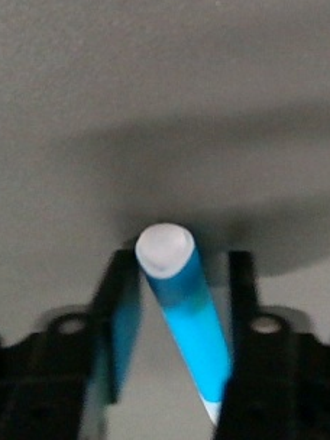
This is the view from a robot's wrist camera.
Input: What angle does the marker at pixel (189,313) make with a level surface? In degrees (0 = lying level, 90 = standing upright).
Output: 8°
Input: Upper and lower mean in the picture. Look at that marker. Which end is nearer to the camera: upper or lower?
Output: upper
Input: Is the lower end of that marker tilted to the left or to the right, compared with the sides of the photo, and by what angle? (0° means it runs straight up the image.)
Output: right by 20°
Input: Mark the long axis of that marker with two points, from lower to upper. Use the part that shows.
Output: (226,412) and (156,223)
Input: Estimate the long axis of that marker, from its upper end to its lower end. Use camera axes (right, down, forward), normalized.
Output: x=0.24, y=0.67, z=0.70
